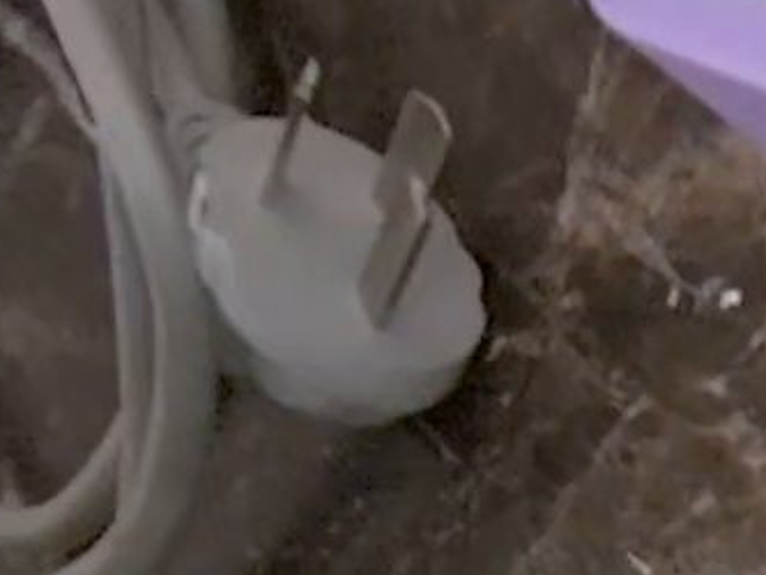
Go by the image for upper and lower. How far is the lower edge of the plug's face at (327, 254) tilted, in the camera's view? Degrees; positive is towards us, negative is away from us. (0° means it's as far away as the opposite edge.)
38
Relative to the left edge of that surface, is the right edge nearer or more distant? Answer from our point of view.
more distant
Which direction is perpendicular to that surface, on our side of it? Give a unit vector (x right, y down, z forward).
[0.28, -0.59, -0.76]
